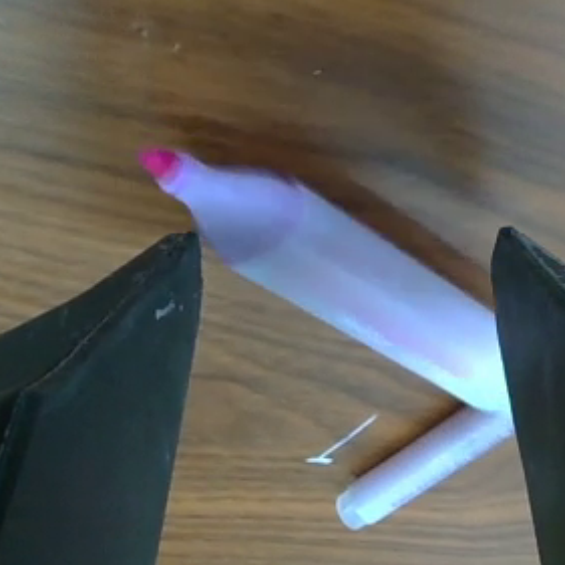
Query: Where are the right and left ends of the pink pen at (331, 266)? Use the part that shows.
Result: (521, 387) and (147, 147)
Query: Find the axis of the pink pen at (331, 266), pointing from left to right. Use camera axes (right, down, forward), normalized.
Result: x=0.75, y=0.46, z=0.47
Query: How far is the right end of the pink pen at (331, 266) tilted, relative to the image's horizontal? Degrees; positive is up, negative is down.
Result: -33
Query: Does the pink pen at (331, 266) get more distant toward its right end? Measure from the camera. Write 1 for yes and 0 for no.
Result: 1
